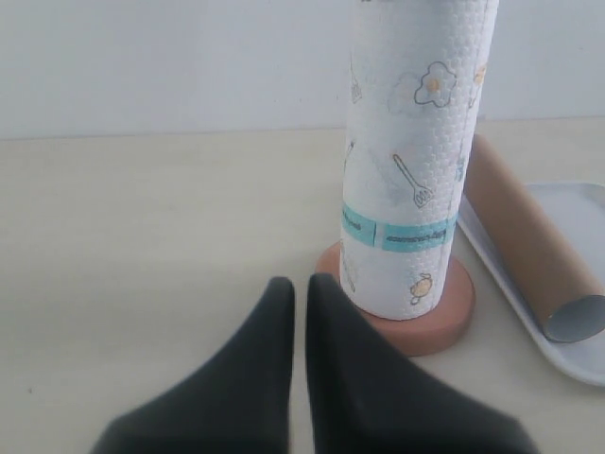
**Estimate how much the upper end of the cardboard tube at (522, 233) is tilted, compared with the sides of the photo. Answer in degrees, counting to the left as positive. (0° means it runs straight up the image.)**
32

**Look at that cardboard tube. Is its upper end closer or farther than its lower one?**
farther

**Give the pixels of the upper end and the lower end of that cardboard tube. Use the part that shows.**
(464, 142) and (588, 337)

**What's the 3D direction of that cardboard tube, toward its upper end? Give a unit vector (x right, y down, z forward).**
x=-0.05, y=-0.65, z=0.76

